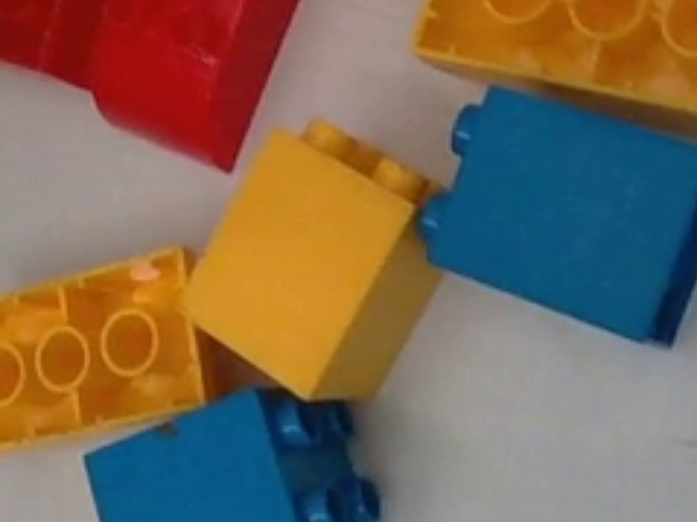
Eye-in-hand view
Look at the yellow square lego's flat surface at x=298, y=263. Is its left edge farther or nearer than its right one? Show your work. Normal (right, down, forward): x=-0.38, y=-0.12, z=-0.92
Result: Farther
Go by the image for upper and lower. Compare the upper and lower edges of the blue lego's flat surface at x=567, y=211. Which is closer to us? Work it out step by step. Normal (right, down, forward): x=-0.39, y=-0.11, z=-0.91
Result: The lower edge
